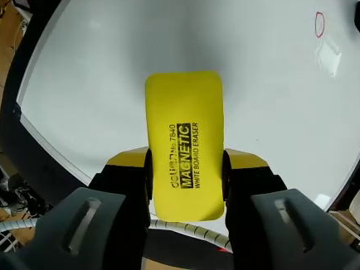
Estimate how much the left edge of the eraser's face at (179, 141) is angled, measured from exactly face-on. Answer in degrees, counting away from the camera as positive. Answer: 4
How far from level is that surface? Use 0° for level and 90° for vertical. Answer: 11 degrees
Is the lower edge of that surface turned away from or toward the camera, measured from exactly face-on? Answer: away
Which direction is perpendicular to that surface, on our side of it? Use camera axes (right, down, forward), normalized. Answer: [-0.06, 0.13, -0.99]
